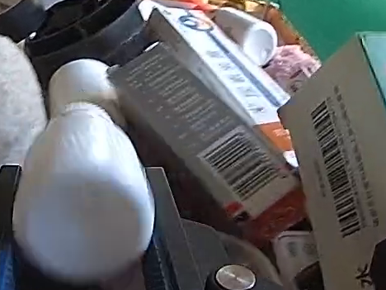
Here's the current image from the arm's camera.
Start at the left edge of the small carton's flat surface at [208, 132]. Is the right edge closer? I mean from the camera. yes
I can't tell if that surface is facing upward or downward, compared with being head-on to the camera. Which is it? up
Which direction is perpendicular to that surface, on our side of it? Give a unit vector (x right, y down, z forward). [-0.21, -0.57, -0.80]
